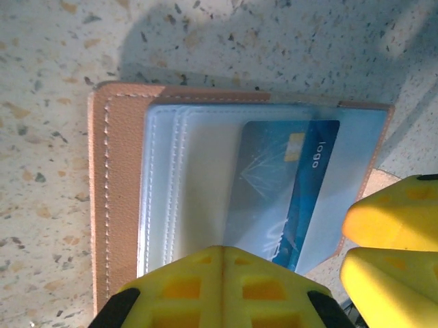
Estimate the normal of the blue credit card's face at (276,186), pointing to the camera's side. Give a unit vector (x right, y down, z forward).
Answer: x=0.58, y=0.34, z=-0.74
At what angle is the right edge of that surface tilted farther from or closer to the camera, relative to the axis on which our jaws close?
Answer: 37 deg farther.
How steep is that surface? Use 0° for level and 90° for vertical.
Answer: 2 deg.
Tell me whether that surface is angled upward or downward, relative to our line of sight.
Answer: Down.
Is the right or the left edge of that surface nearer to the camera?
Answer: Left.
